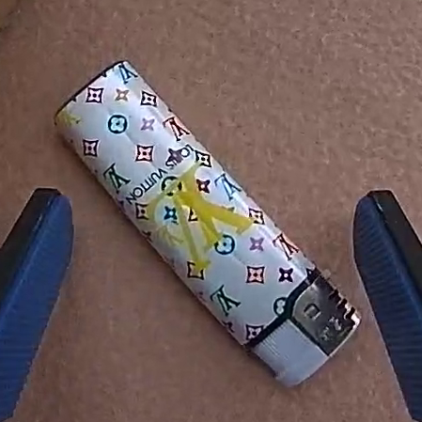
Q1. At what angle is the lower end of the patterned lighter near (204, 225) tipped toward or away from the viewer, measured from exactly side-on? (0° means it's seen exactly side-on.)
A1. toward the viewer by 5 degrees

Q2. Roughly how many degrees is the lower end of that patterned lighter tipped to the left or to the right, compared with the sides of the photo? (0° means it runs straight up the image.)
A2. to the right by 40 degrees

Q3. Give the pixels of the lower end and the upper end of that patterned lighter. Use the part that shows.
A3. (324, 363) and (89, 81)

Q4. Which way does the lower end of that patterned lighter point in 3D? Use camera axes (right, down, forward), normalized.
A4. (0.63, 0.77, -0.08)

